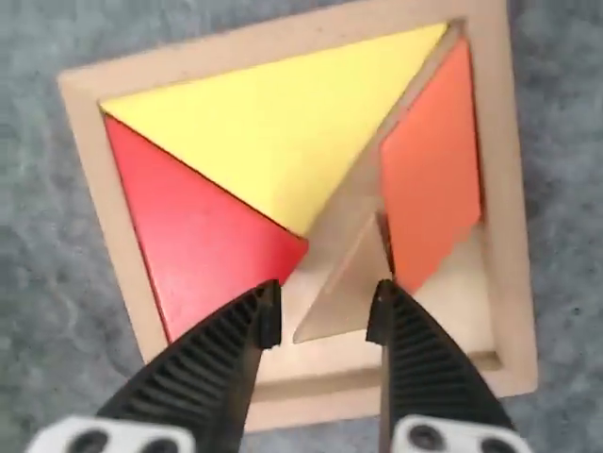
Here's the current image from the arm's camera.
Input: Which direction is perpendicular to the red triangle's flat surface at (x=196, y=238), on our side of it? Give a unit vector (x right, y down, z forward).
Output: [-0.08, 0.21, -0.97]
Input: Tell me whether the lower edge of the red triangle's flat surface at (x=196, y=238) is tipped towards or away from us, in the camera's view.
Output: Away from us
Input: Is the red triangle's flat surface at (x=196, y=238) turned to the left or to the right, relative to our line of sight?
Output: To the left
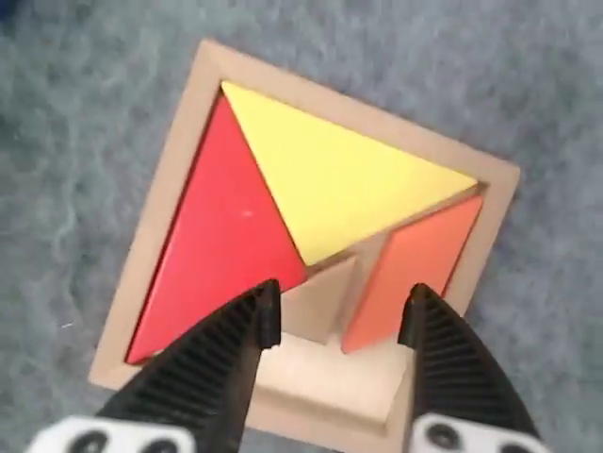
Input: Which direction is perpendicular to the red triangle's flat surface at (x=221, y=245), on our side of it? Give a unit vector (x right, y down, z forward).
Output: [0.11, 0.11, -0.99]
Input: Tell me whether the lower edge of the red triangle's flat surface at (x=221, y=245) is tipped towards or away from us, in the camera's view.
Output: Away from us
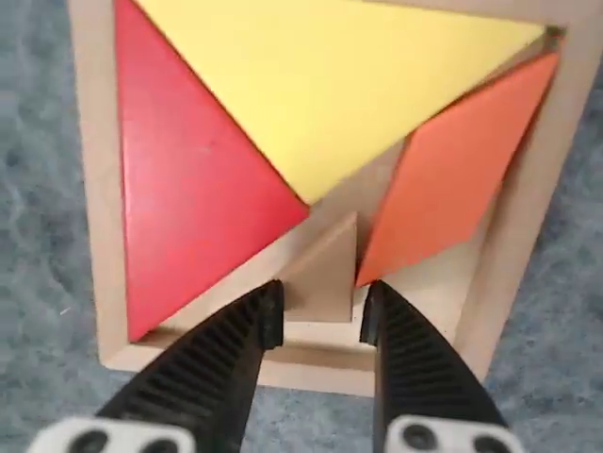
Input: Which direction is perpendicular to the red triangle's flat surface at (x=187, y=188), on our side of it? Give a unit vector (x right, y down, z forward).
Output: [-0.02, 0.38, -0.92]
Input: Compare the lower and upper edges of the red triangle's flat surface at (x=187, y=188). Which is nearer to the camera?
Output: The upper edge
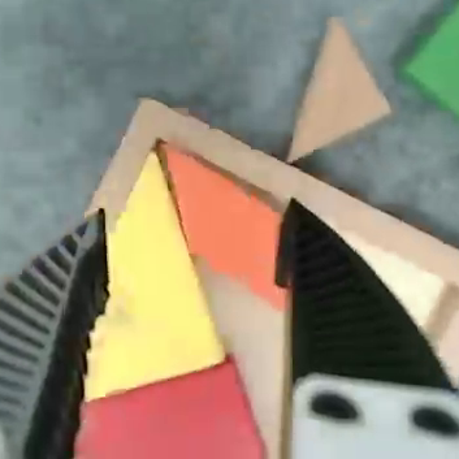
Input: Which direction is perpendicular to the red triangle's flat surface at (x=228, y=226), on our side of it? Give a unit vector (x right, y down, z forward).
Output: [0.00, 0.18, -0.98]
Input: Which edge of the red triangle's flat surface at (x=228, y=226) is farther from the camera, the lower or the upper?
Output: The lower edge
